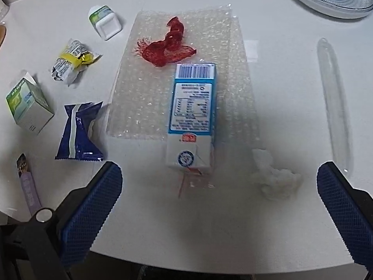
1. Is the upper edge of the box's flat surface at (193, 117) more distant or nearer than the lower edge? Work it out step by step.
Normal (right, down, forward): [-0.16, -0.23, -0.96]
Result: More distant.
